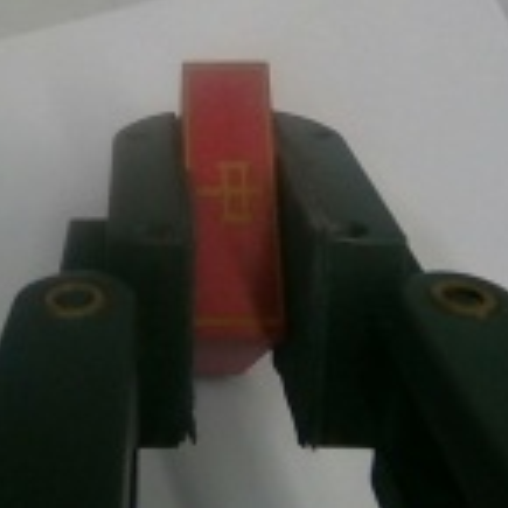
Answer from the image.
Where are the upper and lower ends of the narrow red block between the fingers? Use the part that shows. x=222, y=62 and x=244, y=372
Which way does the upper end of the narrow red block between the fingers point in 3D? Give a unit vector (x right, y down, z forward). (-0.07, -0.95, 0.32)
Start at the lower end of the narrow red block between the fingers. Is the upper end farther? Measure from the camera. yes
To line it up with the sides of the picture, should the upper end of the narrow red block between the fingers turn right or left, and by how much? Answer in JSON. {"turn": "right", "degrees": 4}
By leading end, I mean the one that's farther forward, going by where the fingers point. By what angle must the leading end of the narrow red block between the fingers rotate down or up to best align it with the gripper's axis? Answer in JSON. {"turn": "down", "degrees": 44}
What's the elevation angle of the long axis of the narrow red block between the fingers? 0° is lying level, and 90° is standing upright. 4°
